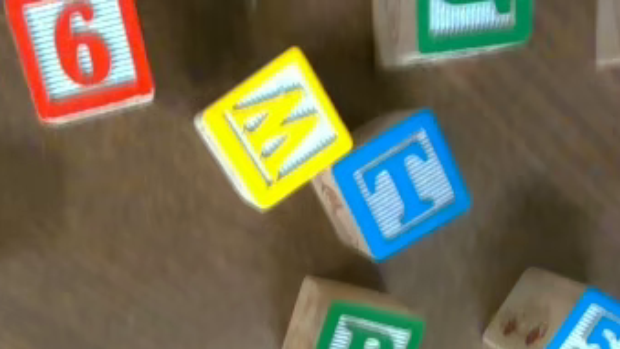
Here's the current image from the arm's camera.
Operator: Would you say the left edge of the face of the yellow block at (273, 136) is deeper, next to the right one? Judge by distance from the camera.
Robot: no
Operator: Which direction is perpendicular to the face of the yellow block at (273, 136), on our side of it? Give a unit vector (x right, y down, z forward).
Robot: (0.24, 0.06, -0.97)
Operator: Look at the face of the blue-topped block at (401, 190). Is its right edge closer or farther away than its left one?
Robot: farther away
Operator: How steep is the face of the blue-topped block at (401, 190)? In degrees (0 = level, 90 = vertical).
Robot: 1°
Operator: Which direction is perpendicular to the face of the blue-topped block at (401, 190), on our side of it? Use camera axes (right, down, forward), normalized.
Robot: (0.26, 0.06, -0.96)
